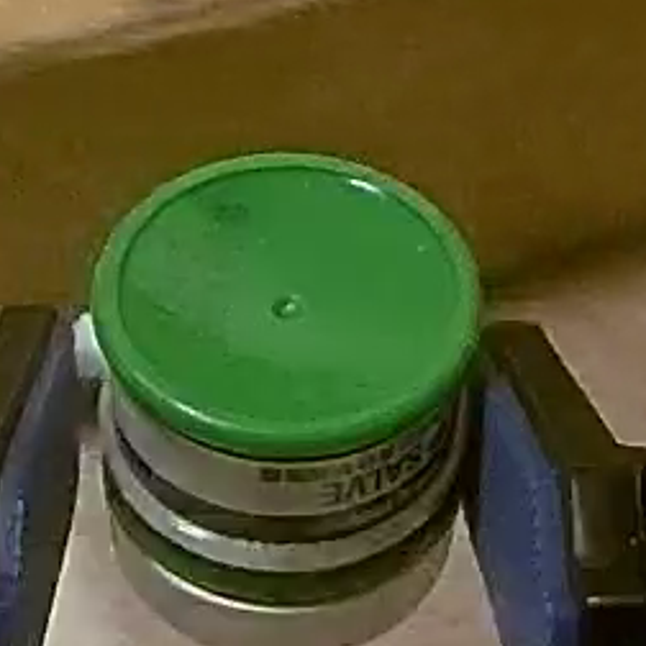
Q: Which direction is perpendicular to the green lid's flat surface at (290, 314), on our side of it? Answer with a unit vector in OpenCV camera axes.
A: [-0.02, -0.65, -0.76]
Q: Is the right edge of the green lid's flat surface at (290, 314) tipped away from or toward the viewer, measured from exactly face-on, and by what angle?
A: 2° toward.
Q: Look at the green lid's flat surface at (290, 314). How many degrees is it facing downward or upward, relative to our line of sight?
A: 41° up.
